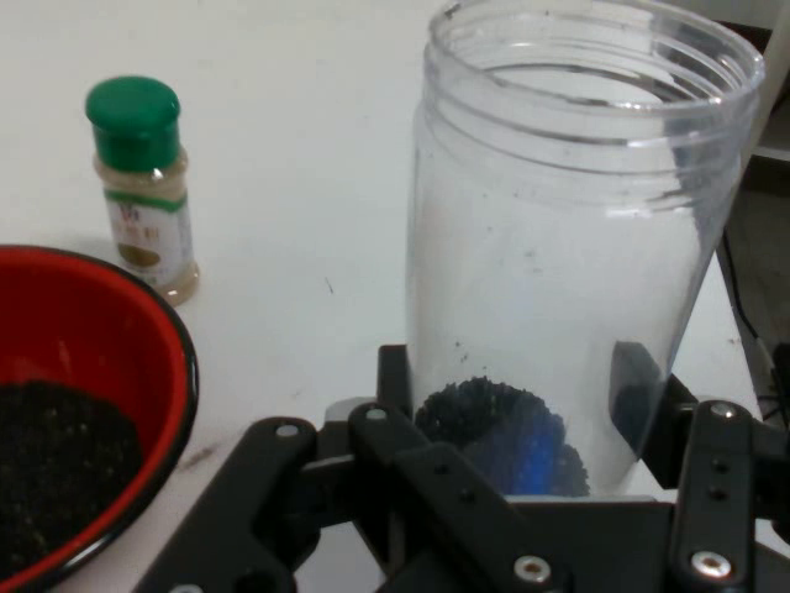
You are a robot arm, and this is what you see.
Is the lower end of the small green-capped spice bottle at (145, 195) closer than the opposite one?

No.

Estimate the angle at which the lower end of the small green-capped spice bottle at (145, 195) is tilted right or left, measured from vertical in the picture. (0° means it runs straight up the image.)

Right by 12 degrees.

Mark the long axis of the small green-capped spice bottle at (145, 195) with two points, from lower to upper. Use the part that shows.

(169, 306) and (120, 77)

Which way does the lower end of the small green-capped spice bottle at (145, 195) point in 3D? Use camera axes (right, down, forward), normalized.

[-0.05, 0.74, 0.67]

